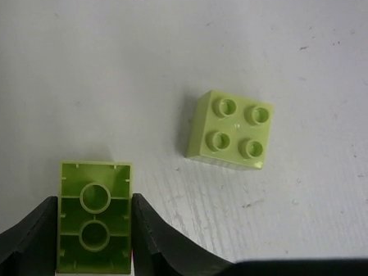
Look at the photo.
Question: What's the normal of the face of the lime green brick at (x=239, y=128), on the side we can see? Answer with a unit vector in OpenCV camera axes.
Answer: (0.28, -0.16, -0.95)

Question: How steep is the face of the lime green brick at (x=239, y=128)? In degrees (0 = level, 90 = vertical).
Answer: 2 deg

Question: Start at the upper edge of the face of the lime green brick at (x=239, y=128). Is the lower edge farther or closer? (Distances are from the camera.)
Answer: closer

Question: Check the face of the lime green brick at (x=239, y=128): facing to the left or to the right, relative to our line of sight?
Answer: to the right

